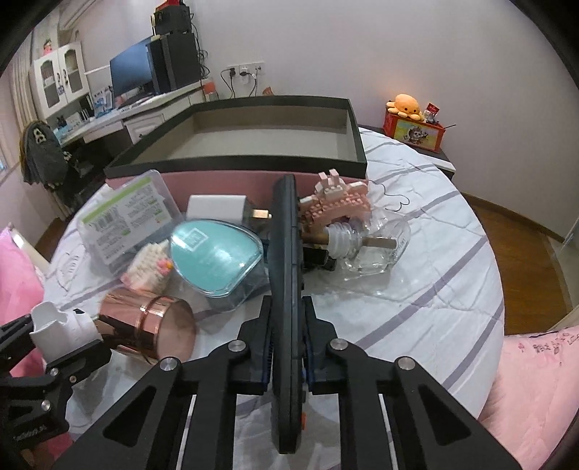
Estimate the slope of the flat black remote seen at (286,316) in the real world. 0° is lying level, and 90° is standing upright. 2°
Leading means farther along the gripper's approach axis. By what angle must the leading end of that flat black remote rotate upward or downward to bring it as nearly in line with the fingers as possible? Turn it 38° downward
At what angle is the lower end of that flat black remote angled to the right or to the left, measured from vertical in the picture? 1° to the right
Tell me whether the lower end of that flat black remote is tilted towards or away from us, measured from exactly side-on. Towards us
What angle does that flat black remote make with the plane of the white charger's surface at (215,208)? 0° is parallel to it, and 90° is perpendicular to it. 31°
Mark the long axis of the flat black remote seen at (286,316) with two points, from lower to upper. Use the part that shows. (288,453) and (285,175)
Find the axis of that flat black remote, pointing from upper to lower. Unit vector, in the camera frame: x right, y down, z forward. [0.02, 0.76, -0.65]
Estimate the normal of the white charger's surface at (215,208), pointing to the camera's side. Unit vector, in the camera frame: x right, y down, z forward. [-0.11, -0.17, -0.98]
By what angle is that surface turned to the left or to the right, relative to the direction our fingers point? 8° to the left
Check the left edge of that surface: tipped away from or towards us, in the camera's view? Away from us
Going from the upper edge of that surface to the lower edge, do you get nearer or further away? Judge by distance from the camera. Nearer
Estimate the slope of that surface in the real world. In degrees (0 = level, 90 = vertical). 33°
